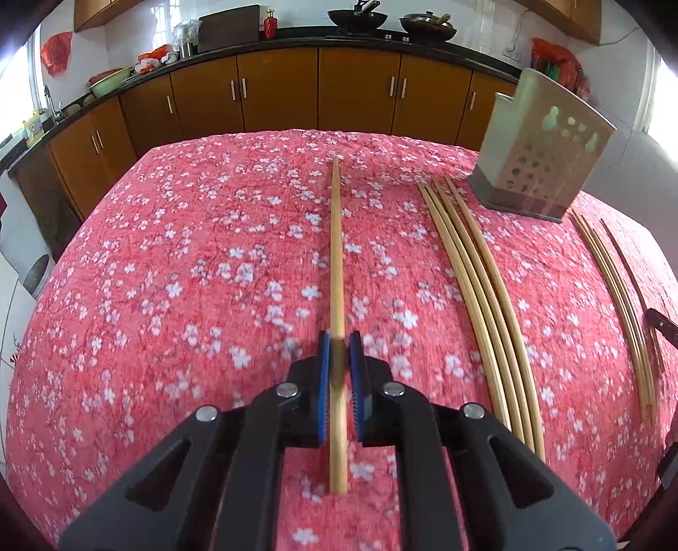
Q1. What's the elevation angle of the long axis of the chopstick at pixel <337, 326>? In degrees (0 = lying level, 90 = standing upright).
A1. 1°.

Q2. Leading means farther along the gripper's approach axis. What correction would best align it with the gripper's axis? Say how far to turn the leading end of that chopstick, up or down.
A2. Turn it 37° down.

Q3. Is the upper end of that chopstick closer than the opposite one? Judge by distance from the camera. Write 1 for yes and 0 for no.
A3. 0

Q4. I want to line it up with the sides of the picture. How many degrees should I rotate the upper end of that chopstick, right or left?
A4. Turn it 1° right.

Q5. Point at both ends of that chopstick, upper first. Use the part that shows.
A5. <335, 157> and <339, 493>

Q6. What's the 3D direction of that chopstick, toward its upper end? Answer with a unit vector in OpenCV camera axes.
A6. [-0.01, -0.79, 0.62]

